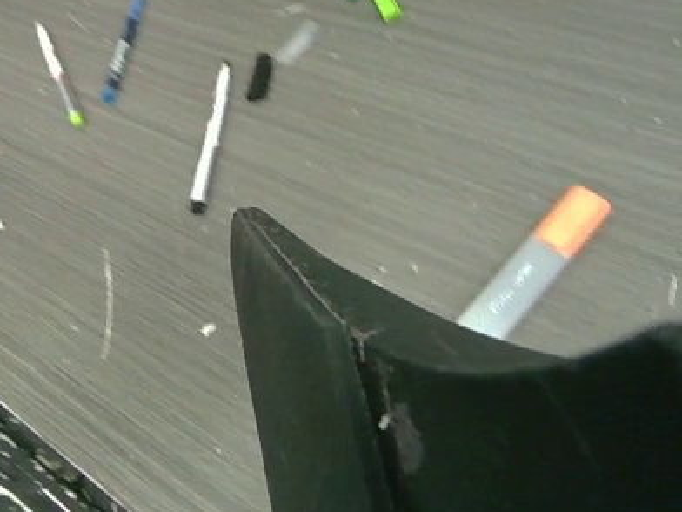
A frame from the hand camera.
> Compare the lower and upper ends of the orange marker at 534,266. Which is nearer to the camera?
The lower end.
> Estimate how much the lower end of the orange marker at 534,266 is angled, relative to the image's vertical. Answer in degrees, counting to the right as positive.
-40
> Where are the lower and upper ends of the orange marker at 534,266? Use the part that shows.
476,336 and 595,193
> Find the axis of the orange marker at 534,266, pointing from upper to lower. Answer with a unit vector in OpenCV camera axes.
[-0.64, 0.73, -0.24]
